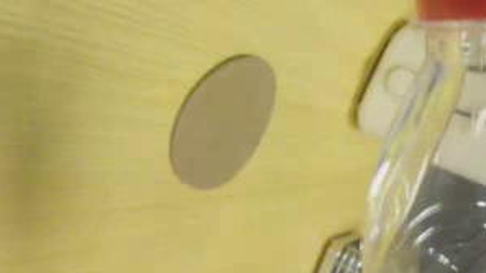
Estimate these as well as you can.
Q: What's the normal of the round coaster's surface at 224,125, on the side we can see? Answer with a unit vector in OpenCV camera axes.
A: x=0.76, y=0.36, z=-0.54
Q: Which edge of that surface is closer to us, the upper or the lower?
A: Upper
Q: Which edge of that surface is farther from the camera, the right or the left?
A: Right
